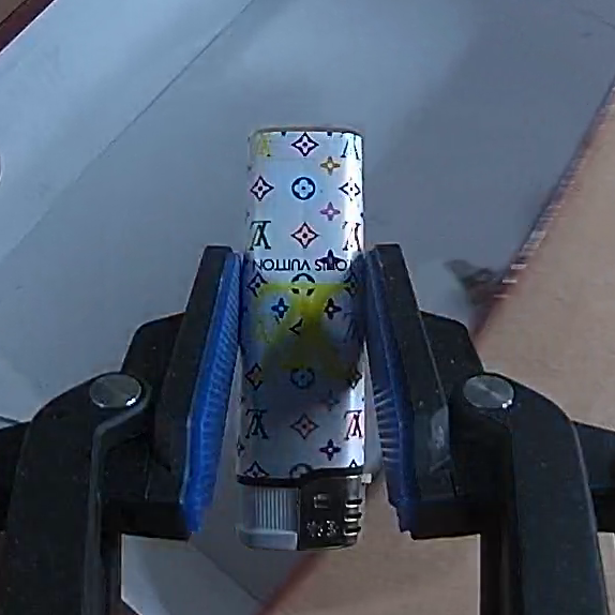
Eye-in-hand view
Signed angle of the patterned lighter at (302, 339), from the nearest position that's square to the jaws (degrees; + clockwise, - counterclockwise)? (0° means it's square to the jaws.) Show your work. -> Ends: upper (305, 127); lower (299, 549)
Axis, lower to upper (right, down, forward): [0.01, -1.00, 0.06]
Fingers: [-0.01, -0.55, 0.84]
Result: 1
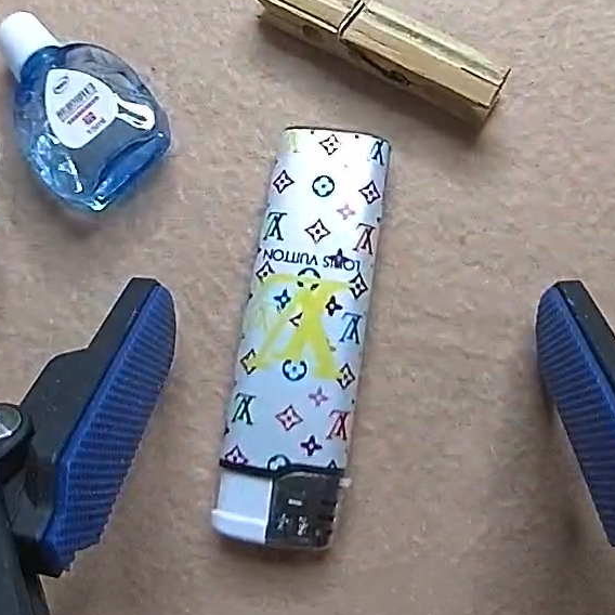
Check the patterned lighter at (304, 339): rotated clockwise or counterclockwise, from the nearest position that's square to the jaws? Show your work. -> Ends: upper (336, 128); lower (273, 547)
Axis, lower to upper (right, down, forward): [0.15, -0.98, 0.13]
Fingers: [0.06, -0.52, 0.85]
Result: CW.
